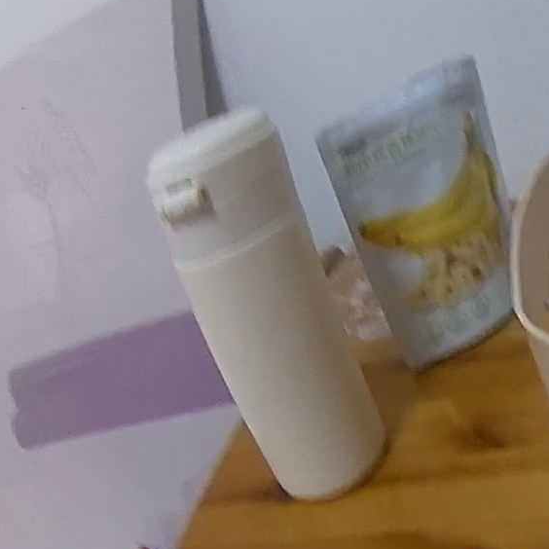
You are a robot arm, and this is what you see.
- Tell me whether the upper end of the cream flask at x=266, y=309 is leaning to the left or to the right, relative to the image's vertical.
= left
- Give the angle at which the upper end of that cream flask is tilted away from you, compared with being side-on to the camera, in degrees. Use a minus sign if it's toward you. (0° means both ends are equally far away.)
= -24
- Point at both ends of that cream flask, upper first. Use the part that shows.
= x=207, y=121 and x=347, y=490
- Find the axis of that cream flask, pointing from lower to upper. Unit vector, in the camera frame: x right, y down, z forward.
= x=-0.35, y=-0.87, z=-0.35
